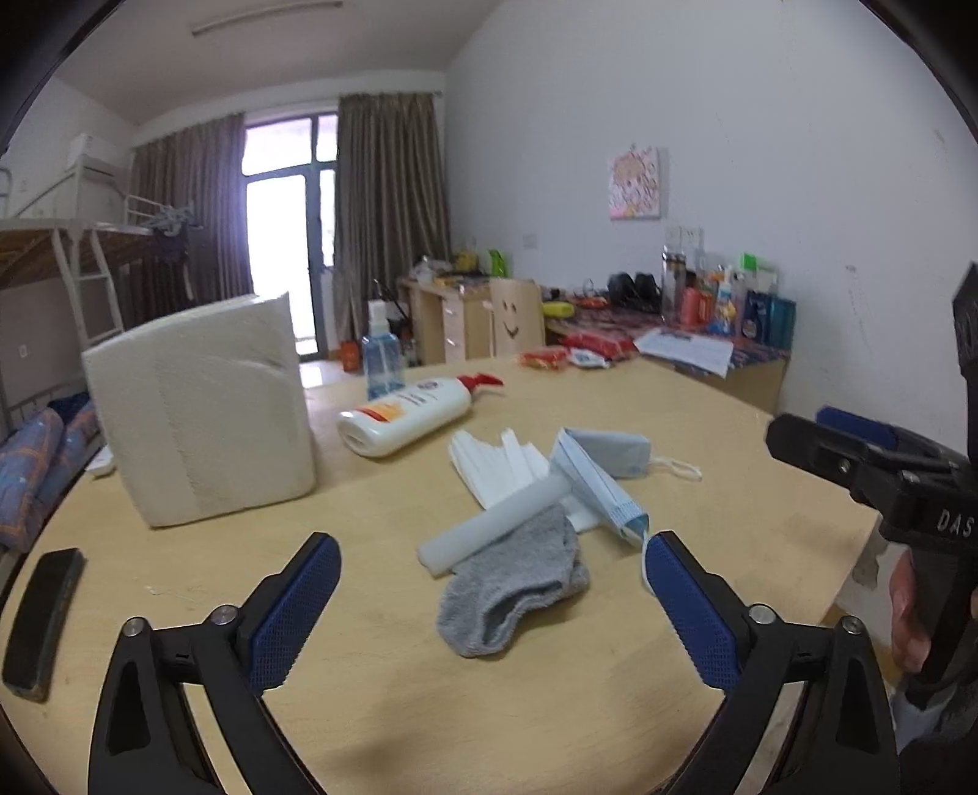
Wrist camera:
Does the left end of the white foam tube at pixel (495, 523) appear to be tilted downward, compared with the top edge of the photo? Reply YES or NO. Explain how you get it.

Ends: left (422, 566); right (567, 477)
Result: YES

